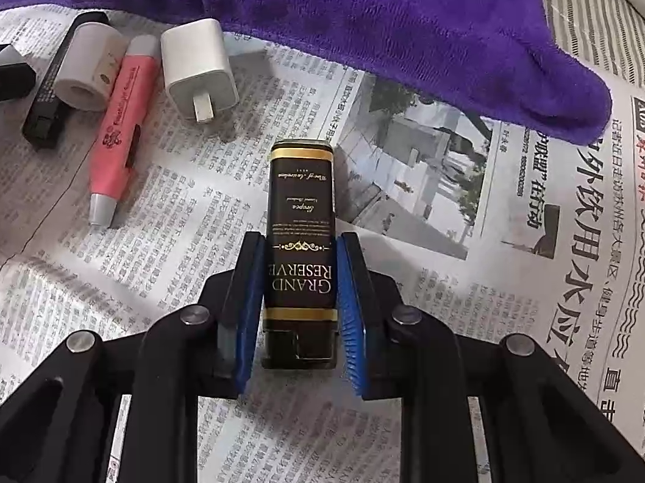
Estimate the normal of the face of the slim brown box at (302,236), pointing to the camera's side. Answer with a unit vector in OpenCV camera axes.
[0.13, -0.28, -0.95]
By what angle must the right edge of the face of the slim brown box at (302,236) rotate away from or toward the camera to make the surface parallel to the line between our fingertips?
turn it 4 deg toward the camera
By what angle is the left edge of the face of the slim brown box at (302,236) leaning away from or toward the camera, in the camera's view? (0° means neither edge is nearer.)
5 deg toward the camera
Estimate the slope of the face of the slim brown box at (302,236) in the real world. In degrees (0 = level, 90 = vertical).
8 deg
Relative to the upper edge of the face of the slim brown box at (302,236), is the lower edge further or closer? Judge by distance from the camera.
closer
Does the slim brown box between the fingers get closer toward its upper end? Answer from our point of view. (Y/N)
N
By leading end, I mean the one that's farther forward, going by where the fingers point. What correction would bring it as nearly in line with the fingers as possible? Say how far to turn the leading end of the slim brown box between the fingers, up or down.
turn it 46 deg down
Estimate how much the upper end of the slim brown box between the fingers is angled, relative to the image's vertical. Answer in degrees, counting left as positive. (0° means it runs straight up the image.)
0
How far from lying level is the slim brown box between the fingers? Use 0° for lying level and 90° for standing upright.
3 deg
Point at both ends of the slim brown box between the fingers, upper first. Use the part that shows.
(300,139) and (302,368)
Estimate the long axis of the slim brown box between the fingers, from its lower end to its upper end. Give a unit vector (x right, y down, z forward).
[-0.03, -0.96, 0.26]
